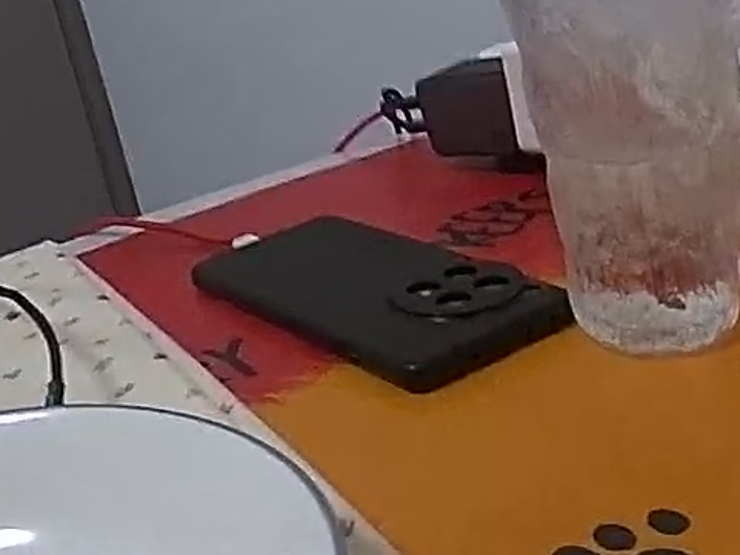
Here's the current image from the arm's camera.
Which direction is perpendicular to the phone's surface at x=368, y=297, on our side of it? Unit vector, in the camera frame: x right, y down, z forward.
[-0.19, -0.91, -0.37]
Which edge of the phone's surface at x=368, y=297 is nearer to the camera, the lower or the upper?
lower
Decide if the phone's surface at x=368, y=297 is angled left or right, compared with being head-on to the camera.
left
